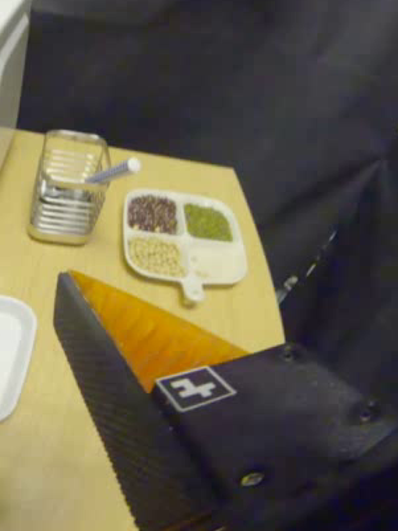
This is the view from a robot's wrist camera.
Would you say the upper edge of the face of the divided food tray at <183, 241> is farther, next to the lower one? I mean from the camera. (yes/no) Yes
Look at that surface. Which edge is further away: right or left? The right edge
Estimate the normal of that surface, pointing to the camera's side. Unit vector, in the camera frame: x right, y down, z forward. x=0.35, y=-0.64, z=-0.68
